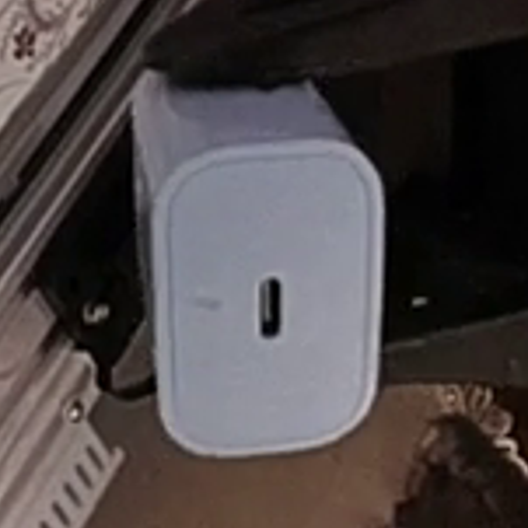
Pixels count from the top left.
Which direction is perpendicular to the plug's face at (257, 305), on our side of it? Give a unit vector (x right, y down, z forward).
(0.15, 0.41, -0.90)
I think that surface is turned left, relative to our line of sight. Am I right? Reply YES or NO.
NO
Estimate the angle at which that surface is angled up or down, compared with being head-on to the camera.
down by 26 degrees
